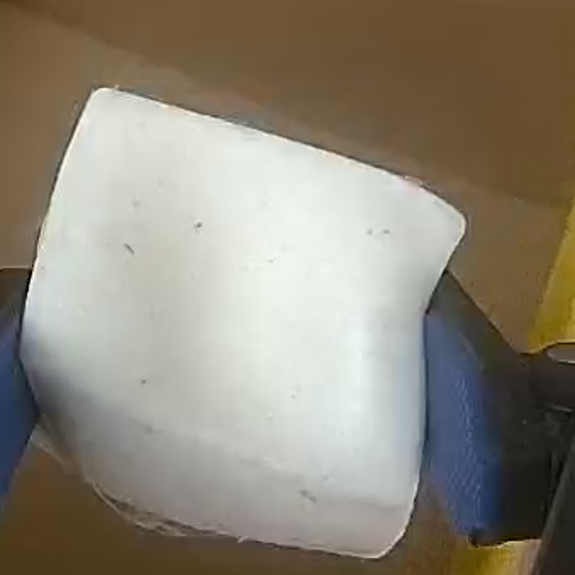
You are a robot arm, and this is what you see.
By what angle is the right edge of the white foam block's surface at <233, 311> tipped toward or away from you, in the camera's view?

Toward me by 3°

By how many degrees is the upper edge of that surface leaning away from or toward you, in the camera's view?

Away from me by 23°

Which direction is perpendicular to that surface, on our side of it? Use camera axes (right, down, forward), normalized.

[-0.01, -0.41, -0.91]

